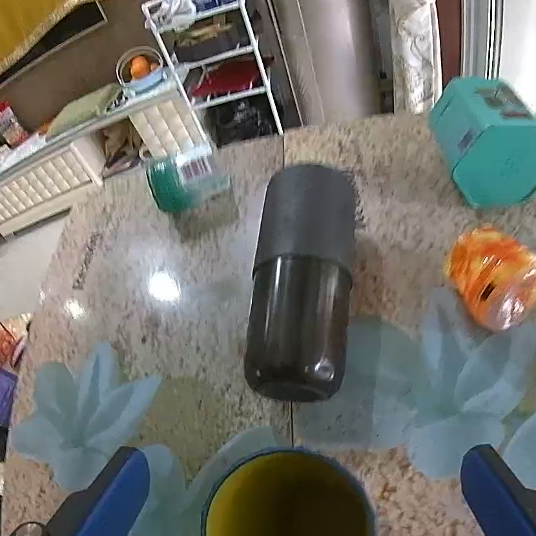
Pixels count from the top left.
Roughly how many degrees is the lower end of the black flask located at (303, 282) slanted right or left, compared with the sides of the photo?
left by 6°
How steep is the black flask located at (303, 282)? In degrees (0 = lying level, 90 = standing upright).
7°
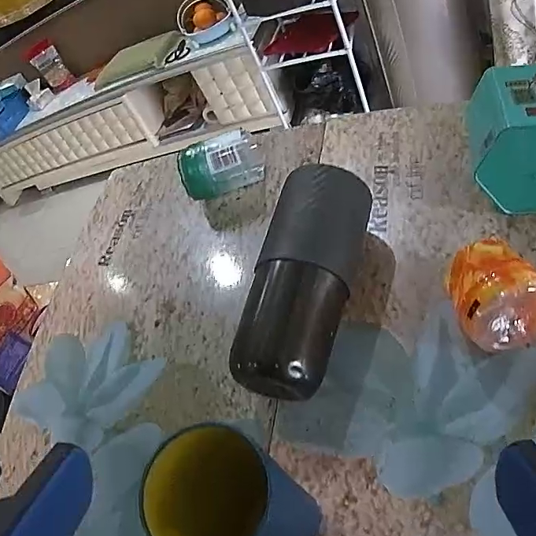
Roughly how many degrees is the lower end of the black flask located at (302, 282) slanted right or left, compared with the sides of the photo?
left by 18°
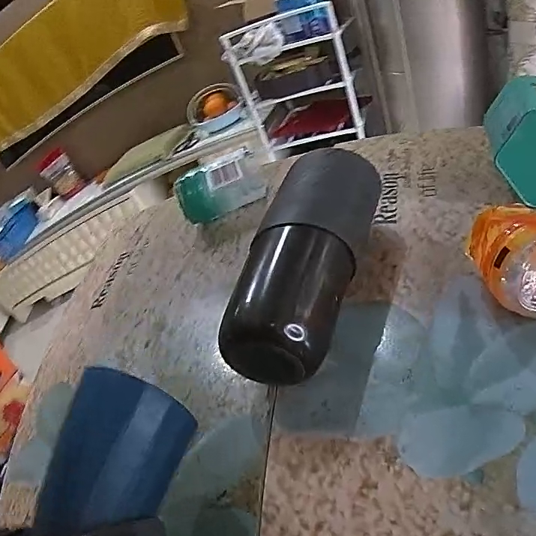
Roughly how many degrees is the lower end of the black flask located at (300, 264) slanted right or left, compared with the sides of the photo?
left by 20°
